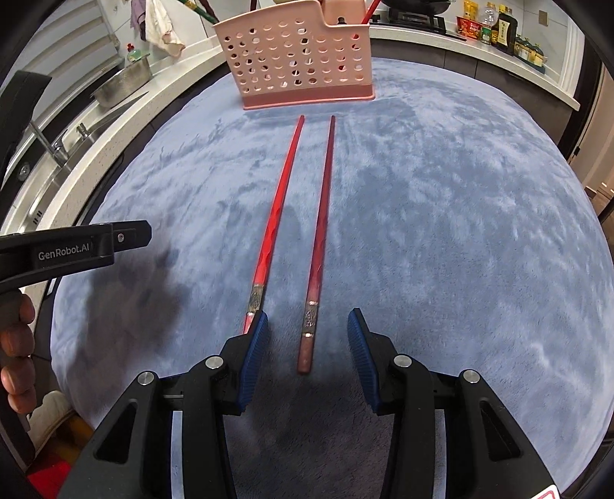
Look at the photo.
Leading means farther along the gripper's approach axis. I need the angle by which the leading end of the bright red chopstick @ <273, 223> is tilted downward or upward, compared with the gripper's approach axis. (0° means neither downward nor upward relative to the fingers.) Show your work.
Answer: Ends: upper <302, 115>; lower <250, 334>
Axis, lower to upper (right, down, forward): [0.11, -0.86, 0.50]
Fingers: [0.00, -0.22, 0.98]
Result: 47 degrees up
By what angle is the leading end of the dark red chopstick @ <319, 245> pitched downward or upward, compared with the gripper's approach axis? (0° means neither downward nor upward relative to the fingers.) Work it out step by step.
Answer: Ends: upper <333, 116>; lower <302, 375>
Axis, lower to upper (right, down, forward): [0.13, -0.86, 0.49]
Fingers: [0.00, -0.22, 0.98]
Result: 48 degrees up
